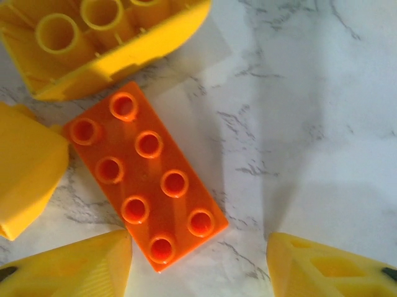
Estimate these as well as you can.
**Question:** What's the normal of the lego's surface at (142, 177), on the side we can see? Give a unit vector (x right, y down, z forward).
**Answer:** (0.03, -0.04, -1.00)

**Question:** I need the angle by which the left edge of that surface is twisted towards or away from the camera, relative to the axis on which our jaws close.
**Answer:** Towards the camera by 3 deg

